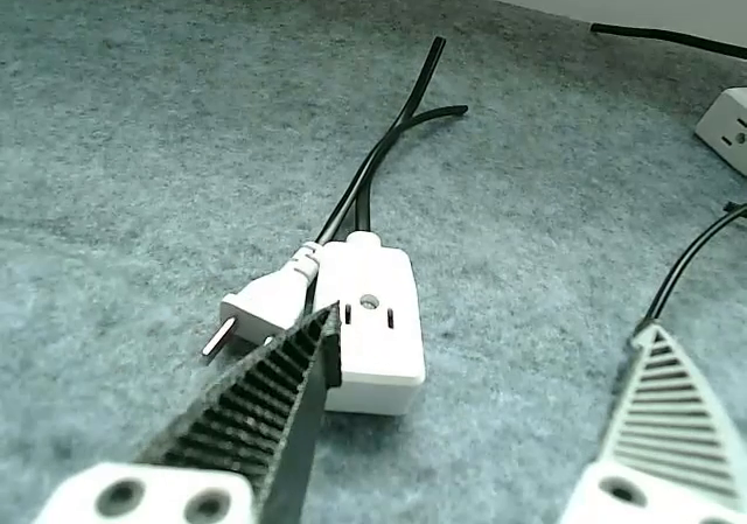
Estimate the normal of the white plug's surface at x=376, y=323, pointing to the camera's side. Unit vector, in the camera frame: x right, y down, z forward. [0.20, -0.67, -0.72]
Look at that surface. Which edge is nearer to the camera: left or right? left
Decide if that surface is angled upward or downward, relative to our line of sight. up
